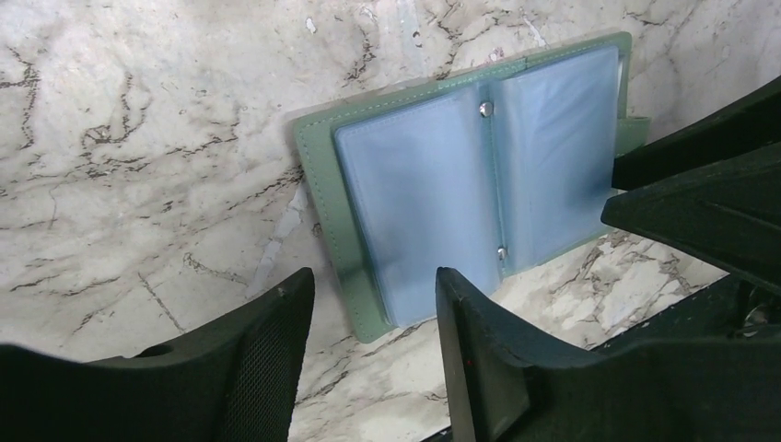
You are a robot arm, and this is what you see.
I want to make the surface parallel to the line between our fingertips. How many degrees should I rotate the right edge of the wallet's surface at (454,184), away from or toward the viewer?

Turn it toward the viewer by 19°.

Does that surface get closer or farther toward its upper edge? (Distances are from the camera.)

Closer.

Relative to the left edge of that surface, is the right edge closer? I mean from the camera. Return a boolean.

False

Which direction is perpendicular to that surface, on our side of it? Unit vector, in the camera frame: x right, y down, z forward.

x=0.32, y=0.32, z=-0.89

